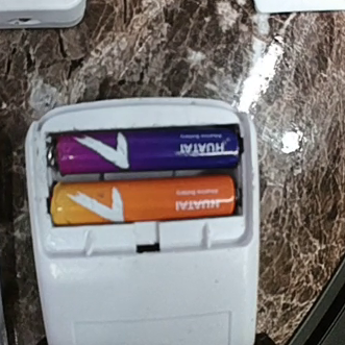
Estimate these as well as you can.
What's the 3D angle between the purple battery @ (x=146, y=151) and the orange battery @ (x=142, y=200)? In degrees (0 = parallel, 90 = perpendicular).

1°

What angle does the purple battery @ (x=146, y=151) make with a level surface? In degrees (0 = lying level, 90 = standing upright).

6°

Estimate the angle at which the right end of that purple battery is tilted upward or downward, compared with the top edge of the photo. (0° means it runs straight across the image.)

2° up

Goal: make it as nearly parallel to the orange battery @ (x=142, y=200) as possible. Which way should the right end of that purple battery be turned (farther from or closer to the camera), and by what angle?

0°

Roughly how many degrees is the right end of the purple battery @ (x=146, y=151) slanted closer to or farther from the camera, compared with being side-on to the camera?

4° farther

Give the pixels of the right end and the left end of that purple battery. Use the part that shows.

(x=239, y=147) and (x=53, y=155)

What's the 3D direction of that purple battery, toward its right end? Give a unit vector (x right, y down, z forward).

(0.99, -0.04, 0.13)

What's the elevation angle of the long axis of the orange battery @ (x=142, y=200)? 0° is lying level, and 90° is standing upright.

6°

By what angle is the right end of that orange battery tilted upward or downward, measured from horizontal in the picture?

4° up

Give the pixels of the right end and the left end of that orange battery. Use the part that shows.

(x=235, y=194) and (x=50, y=206)

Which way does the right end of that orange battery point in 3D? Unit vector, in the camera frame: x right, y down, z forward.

(0.99, -0.06, 0.12)

